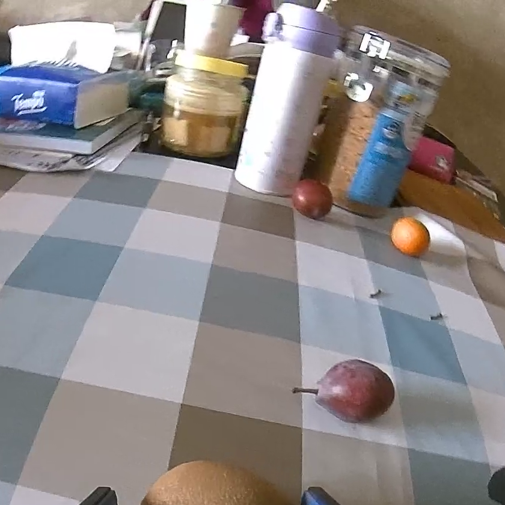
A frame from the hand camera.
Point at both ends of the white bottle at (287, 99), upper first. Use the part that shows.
(310, 8) and (262, 192)

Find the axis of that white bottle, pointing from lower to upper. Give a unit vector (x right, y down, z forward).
(0.23, -0.84, -0.49)

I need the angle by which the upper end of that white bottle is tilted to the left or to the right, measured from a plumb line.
left by 1°

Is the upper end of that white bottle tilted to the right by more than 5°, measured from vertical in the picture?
yes

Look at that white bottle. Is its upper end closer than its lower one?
yes

